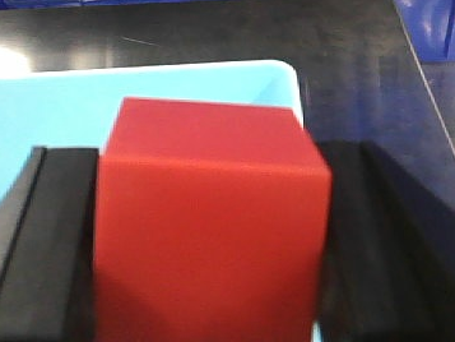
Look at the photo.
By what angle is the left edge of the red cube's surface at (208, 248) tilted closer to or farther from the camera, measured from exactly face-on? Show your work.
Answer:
Normal (right, down, forward): (0.08, 0.47, -0.88)
Result: 3 degrees closer
